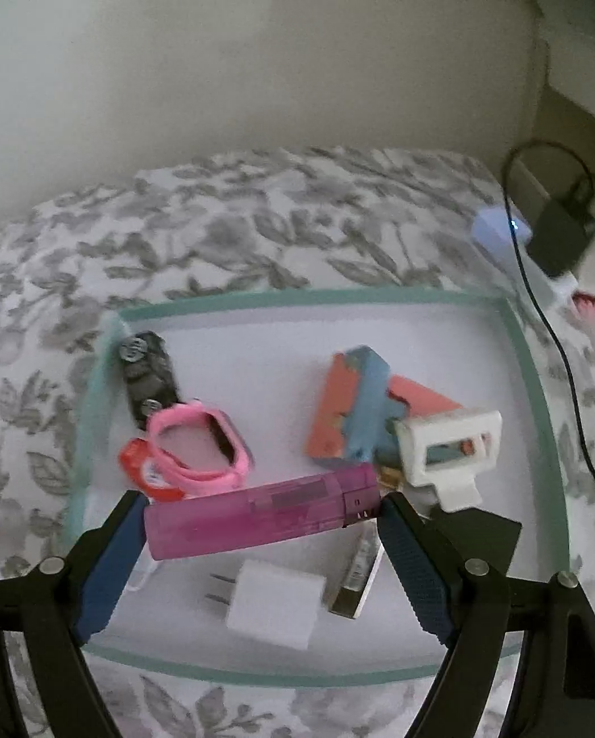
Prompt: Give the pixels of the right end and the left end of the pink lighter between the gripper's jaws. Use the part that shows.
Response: (378, 486) and (146, 536)

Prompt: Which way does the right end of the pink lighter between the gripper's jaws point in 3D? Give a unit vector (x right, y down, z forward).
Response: [0.96, -0.19, 0.20]

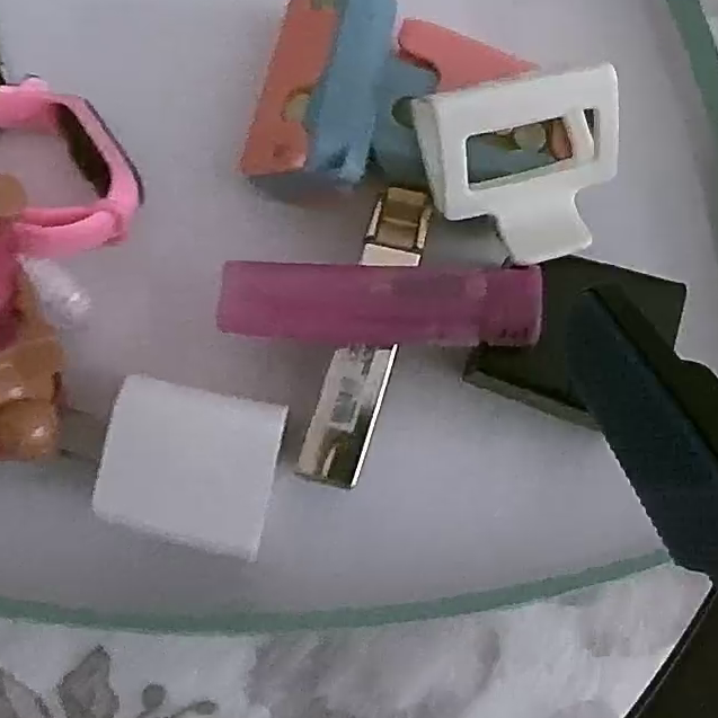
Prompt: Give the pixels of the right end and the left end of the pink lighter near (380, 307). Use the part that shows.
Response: (541, 308) and (218, 297)

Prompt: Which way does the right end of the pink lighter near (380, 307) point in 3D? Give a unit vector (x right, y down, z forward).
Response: [0.99, 0.06, -0.11]

